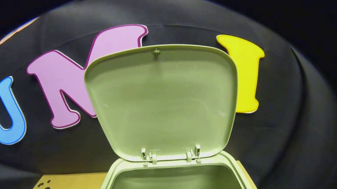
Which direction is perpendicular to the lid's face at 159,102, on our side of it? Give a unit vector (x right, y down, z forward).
x=0.05, y=0.23, z=-0.97

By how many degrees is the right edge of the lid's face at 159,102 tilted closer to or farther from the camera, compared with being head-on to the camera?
0 deg.

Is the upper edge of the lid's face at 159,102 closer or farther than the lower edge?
Closer.

